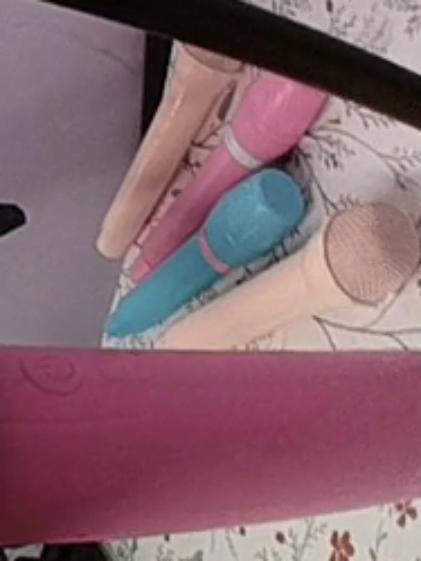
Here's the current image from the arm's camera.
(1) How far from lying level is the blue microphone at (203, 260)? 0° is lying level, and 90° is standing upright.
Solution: 4 degrees
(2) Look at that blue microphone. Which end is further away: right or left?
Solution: left
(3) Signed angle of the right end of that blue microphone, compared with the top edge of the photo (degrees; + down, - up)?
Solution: -39
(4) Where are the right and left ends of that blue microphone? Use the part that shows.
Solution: (295, 181) and (108, 334)
